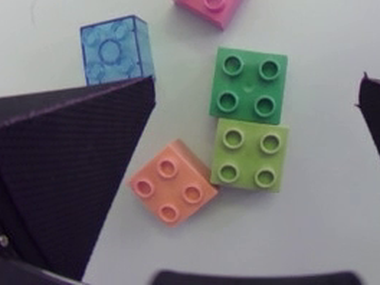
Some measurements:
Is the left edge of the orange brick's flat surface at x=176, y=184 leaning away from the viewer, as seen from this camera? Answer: yes
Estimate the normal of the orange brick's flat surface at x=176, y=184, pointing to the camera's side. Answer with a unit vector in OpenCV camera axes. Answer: [-0.20, 0.12, -0.97]
